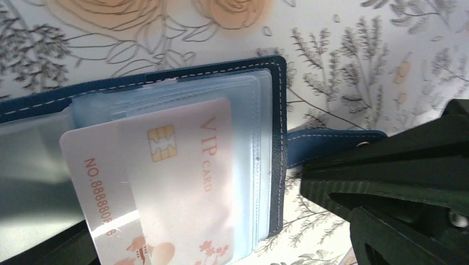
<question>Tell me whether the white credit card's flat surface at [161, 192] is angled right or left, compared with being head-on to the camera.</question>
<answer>right</answer>
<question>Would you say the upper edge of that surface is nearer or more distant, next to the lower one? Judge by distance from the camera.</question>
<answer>nearer</answer>
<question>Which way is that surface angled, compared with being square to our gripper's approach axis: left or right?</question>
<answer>right</answer>
